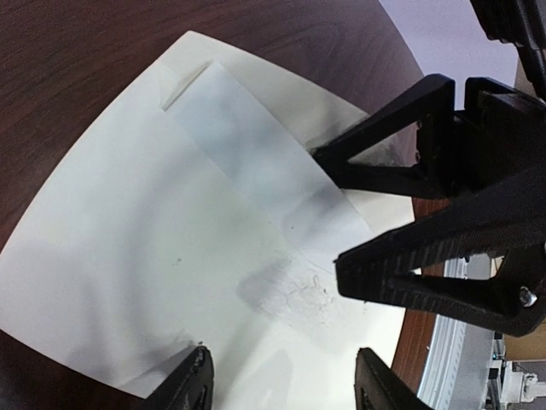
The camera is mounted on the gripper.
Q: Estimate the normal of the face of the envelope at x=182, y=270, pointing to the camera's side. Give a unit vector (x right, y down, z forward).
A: [0.64, -0.19, -0.74]
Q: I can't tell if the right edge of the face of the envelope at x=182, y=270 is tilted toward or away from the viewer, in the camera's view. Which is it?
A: Away
